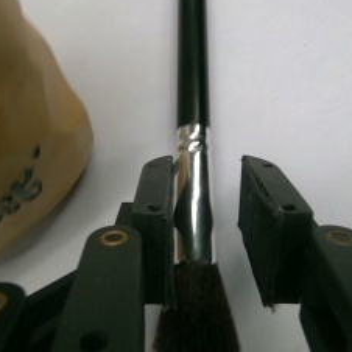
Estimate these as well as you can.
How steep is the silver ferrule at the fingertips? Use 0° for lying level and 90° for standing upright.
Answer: 5°
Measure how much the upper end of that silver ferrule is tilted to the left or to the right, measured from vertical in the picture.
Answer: 0°
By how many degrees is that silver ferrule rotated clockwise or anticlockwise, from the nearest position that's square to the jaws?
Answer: clockwise by 2°
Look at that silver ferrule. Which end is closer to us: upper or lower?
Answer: the lower end
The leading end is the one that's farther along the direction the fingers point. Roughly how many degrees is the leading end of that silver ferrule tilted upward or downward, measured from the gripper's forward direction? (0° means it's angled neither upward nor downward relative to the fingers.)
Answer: upward by 51°
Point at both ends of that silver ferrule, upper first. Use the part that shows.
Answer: (194,125) and (193,262)
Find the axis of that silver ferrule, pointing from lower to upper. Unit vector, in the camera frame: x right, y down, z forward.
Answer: (0.03, -0.94, 0.34)
